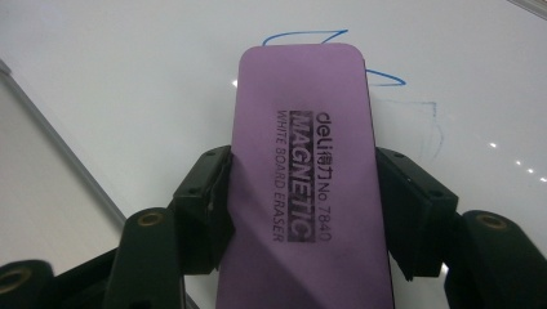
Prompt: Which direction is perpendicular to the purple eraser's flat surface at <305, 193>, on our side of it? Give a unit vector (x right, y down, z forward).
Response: (-0.08, -0.34, -0.94)

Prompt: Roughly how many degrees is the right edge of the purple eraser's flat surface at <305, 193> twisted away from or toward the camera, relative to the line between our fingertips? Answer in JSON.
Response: {"direction": "toward", "degrees": 5}

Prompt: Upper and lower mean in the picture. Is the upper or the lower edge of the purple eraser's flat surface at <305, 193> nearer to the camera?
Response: The lower edge

